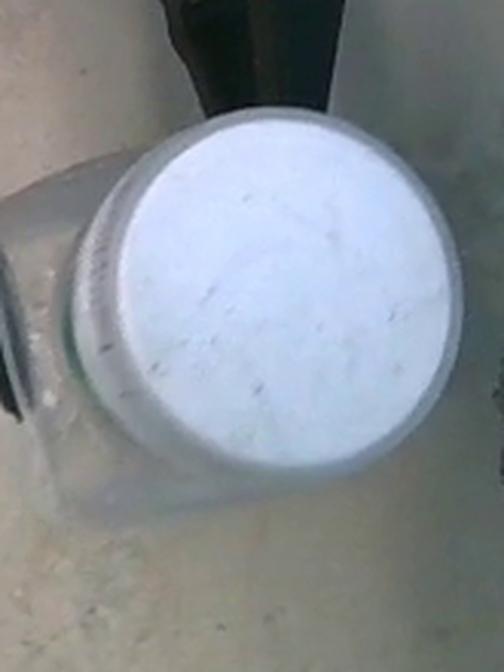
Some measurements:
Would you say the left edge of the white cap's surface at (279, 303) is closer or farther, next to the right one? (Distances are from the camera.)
Closer.
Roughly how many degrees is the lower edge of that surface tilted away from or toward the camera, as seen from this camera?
3° toward.
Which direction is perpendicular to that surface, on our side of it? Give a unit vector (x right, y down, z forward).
x=0.21, y=-0.03, z=-0.98
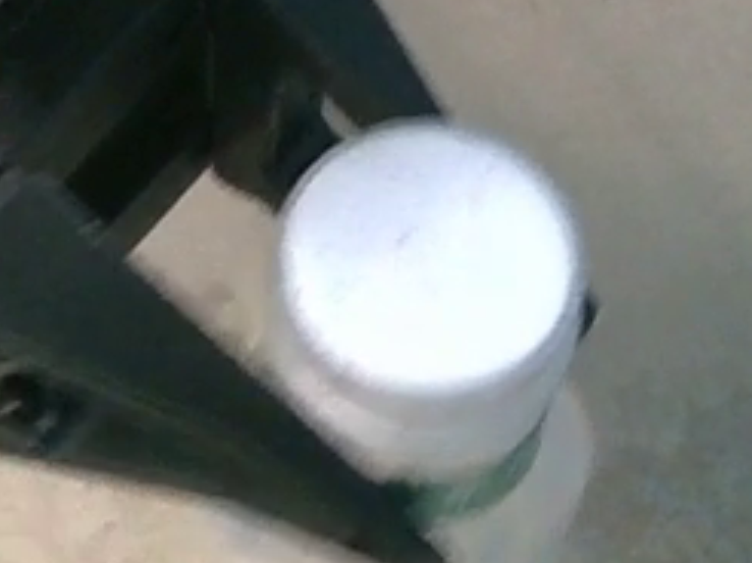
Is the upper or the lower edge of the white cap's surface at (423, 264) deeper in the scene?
Upper.
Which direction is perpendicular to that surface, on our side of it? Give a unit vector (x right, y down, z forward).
x=0.06, y=-0.45, z=-0.89
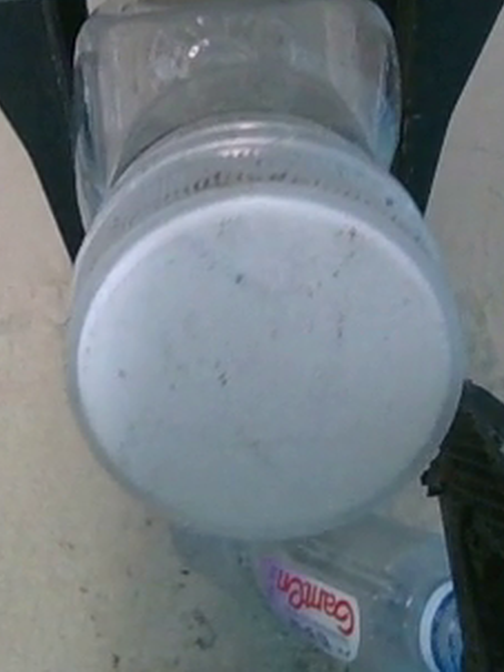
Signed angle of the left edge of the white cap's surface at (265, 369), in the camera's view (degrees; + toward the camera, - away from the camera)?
3
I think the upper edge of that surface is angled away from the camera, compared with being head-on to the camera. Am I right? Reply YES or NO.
NO
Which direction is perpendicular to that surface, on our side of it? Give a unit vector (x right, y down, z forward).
x=0.04, y=0.44, z=-0.90
